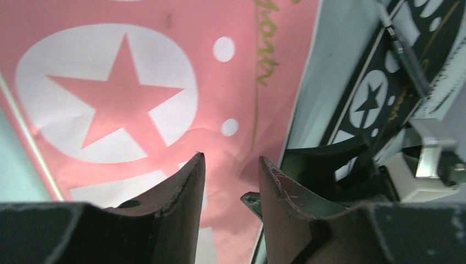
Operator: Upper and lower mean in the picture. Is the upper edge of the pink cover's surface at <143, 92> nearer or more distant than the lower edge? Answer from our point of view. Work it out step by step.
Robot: Normal (right, down, forward): [0.43, 0.39, -0.82]
Result: Nearer
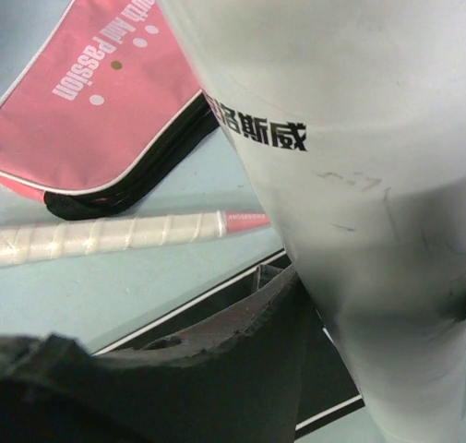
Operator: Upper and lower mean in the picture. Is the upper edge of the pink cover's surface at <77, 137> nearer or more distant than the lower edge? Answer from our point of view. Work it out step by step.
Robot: Normal (right, down, forward): [0.11, -0.44, -0.89]
Result: More distant
